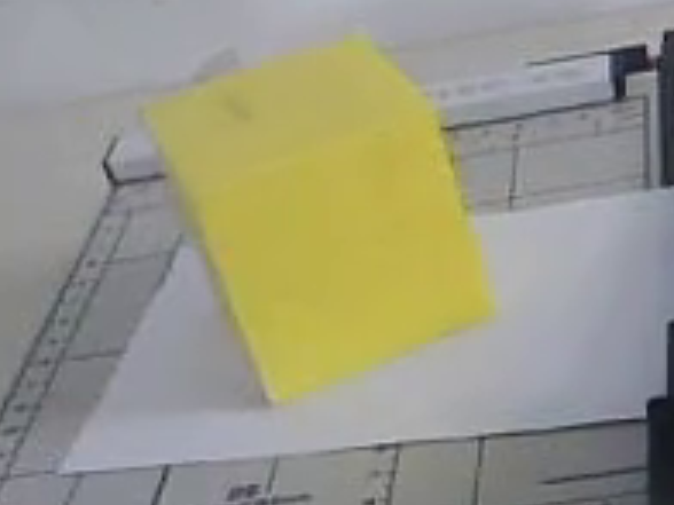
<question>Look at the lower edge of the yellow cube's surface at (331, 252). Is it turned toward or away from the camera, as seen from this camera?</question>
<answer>away from the camera</answer>
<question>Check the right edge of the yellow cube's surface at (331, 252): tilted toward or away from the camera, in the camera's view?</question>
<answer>away from the camera</answer>
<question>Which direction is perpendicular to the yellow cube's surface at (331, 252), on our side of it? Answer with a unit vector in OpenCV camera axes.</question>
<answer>x=0.28, y=0.39, z=-0.88</answer>
